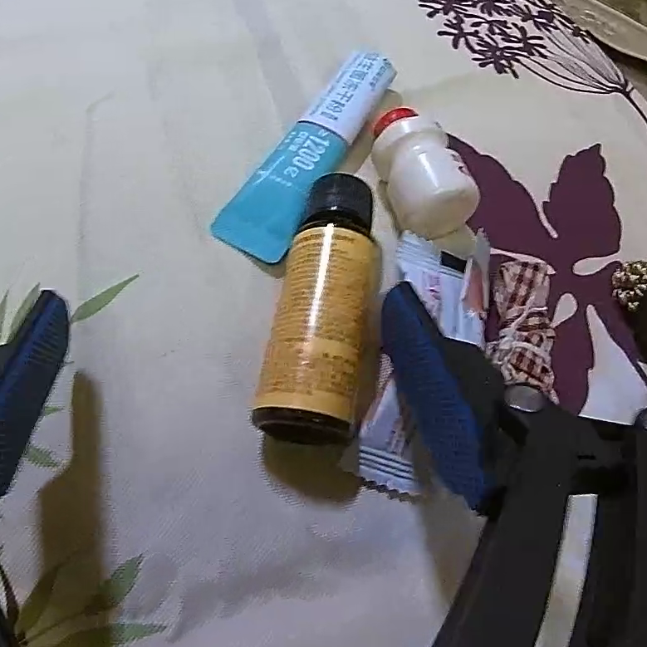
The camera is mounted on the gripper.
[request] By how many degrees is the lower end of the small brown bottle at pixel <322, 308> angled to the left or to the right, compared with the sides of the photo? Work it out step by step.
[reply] Ends: lower <295, 442>; upper <343, 173>
Result: 10 deg left
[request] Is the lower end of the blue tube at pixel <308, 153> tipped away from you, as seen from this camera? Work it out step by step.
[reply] Ends: lower <234, 251>; upper <380, 53>
Axis, upper to lower (right, down, forward): x=-0.51, y=0.80, z=-0.31
Result: no
